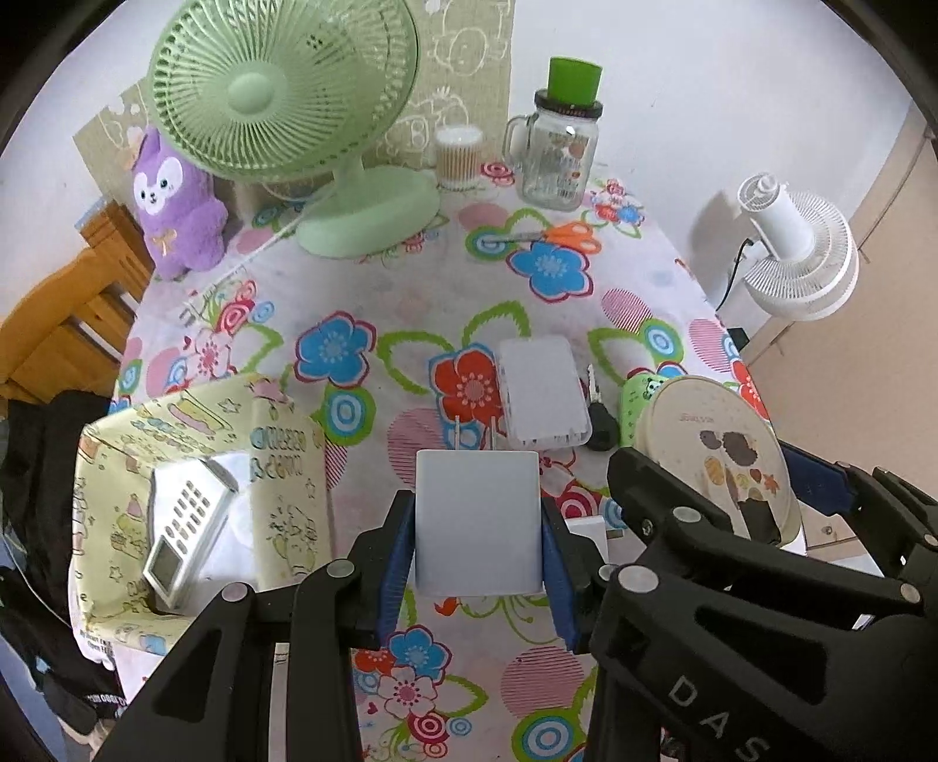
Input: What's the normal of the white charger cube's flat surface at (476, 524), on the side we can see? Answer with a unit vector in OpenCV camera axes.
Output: x=0.00, y=-0.39, z=-0.92
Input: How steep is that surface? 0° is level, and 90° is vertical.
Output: 5 deg
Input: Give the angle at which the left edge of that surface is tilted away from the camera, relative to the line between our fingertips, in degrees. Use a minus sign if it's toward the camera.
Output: 0
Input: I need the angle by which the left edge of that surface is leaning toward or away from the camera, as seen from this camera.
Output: 1 deg toward
